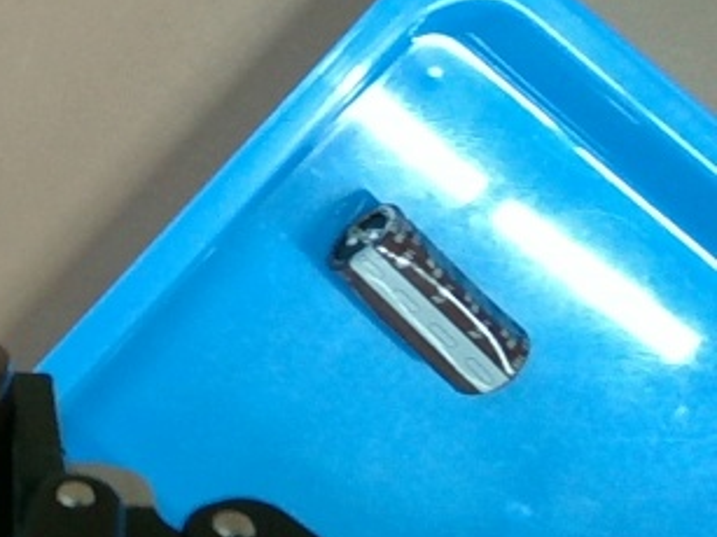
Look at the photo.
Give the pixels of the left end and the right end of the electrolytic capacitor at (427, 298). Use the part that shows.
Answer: (352, 224) and (510, 379)
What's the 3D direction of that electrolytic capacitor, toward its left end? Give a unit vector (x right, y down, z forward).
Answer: [-0.65, -0.67, -0.37]
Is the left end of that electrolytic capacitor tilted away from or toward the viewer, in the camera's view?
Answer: Toward.
